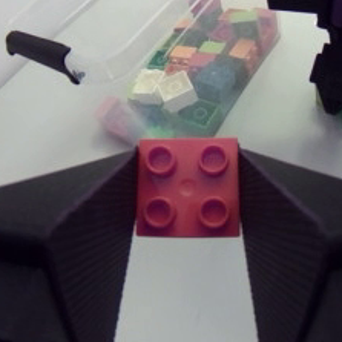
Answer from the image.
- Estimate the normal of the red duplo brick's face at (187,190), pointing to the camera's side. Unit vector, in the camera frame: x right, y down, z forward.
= x=-0.10, y=-0.09, z=-0.99
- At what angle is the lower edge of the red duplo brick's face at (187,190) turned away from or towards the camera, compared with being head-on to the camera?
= 2° towards.
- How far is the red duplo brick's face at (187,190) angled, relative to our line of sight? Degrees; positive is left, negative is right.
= 3
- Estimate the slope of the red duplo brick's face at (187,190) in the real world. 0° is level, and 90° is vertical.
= 29°.
